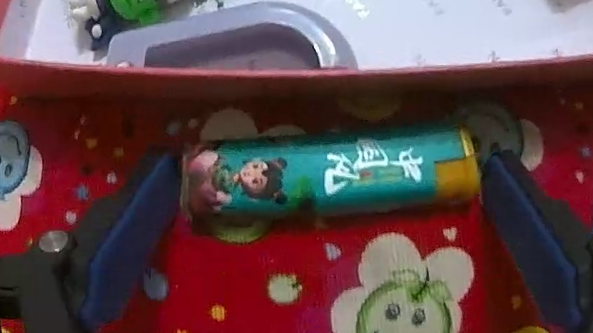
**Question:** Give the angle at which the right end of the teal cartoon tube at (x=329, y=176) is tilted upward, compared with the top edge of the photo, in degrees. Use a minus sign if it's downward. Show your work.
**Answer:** Ends: right (x=476, y=159); left (x=181, y=181)
Result: 4

